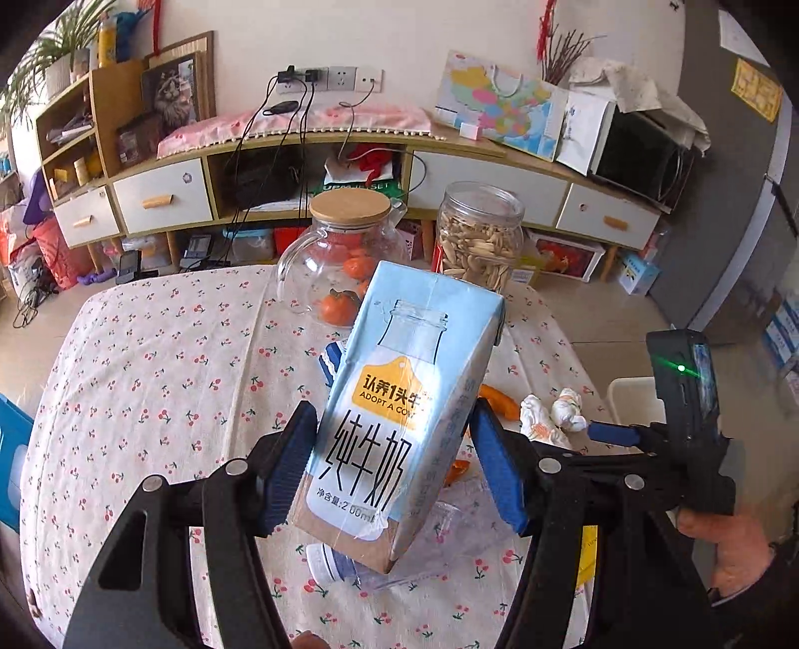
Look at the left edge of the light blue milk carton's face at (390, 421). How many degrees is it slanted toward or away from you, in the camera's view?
16 deg away

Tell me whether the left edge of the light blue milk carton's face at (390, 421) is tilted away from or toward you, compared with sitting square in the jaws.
away

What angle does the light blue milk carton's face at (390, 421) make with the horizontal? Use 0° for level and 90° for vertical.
35 deg

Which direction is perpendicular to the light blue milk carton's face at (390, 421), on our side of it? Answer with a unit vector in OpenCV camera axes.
[-0.24, -0.26, -0.94]

